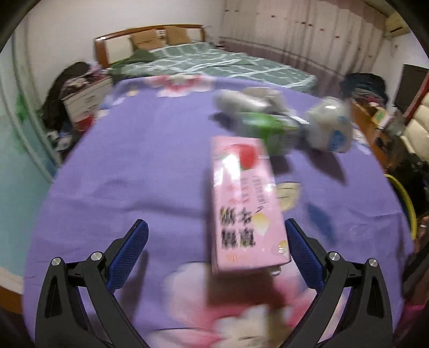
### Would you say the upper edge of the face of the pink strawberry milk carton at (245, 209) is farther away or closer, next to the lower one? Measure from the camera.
Farther away.

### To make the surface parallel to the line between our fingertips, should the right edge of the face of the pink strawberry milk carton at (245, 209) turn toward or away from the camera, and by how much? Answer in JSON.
{"turn": "toward", "degrees": 2}

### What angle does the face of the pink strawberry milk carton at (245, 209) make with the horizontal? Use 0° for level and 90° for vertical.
1 degree.

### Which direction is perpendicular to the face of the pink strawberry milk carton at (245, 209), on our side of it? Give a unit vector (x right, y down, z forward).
(0.06, -0.64, -0.76)

